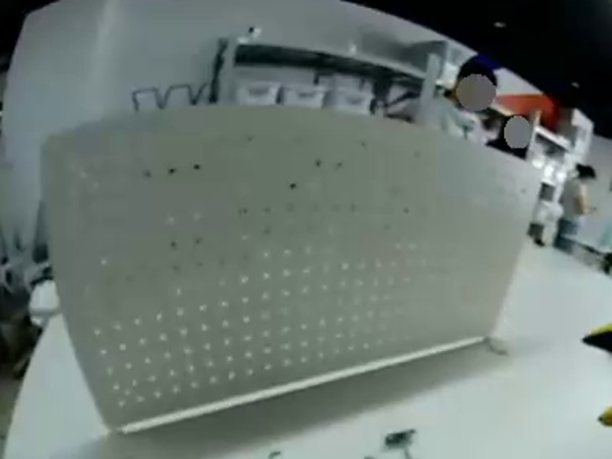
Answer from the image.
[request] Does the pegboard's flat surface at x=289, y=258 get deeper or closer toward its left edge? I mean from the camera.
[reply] closer
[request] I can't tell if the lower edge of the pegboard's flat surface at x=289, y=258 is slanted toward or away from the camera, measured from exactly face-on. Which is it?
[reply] away
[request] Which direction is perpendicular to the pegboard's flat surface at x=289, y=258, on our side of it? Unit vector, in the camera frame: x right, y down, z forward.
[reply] [0.36, 0.25, -0.90]
